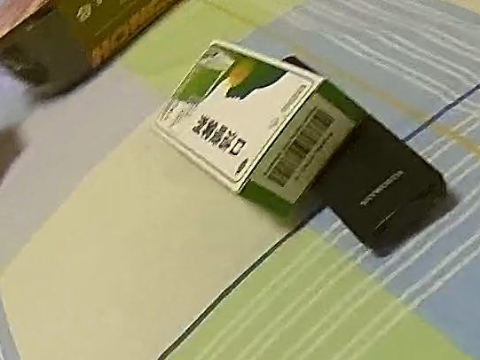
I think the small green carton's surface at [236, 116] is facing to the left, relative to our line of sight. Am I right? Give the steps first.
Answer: Normal (right, down, forward): x=-0.71, y=-0.43, z=-0.56
Result: yes
